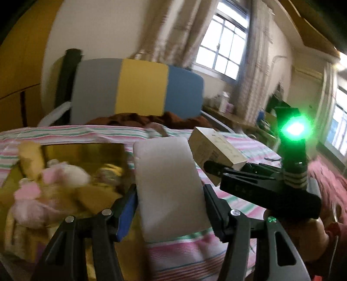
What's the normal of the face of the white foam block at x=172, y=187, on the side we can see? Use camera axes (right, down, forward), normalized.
[0.10, -0.56, -0.82]
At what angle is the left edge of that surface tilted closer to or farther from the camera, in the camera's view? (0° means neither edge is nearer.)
5° closer.
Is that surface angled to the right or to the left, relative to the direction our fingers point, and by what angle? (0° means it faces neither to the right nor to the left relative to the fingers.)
5° right.
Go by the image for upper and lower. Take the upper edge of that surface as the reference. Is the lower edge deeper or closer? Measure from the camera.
Closer.
